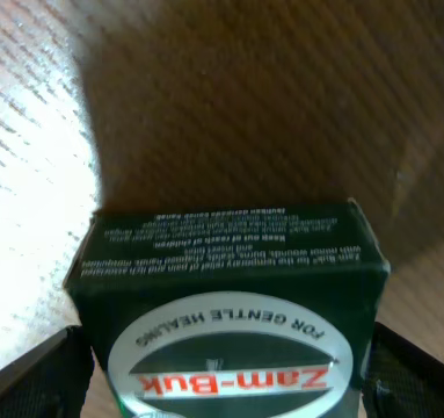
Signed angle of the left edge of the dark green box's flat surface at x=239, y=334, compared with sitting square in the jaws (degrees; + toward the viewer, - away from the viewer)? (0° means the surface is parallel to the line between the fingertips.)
1
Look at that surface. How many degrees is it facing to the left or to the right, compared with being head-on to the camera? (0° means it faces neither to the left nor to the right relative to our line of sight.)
right by 5°
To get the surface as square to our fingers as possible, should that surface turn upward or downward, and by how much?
0°
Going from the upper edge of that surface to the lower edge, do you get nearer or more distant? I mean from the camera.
more distant
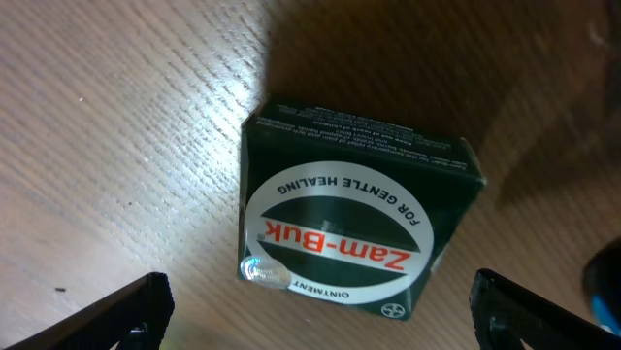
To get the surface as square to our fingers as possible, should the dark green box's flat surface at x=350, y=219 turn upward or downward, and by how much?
turn it up by 6°
